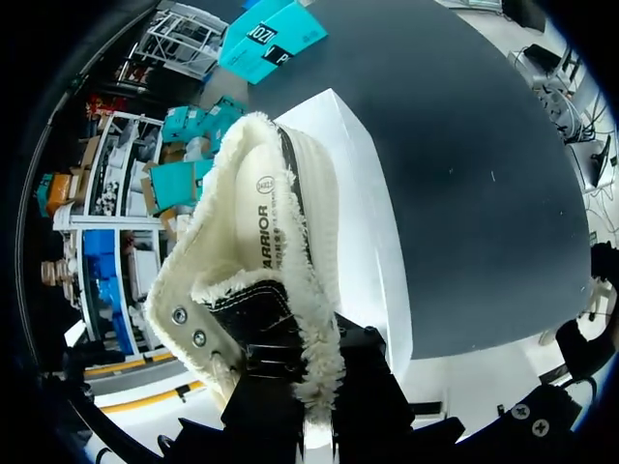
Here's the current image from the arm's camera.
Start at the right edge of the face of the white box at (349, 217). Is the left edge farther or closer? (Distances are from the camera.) Farther
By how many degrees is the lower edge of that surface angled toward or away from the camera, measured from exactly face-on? Toward the camera by 6 deg
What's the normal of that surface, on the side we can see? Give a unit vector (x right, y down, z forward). [-0.54, -0.03, -0.84]
